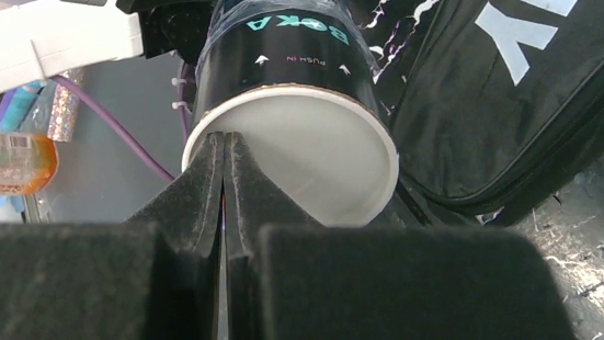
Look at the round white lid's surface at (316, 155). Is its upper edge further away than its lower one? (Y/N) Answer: N
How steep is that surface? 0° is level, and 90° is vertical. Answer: 52°
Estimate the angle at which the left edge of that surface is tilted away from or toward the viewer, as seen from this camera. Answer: 6° toward the viewer
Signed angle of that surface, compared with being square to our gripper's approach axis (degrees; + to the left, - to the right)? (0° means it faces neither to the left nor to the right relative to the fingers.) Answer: 4
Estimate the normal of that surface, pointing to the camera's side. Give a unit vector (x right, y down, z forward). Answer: x=0.06, y=0.59, z=-0.81
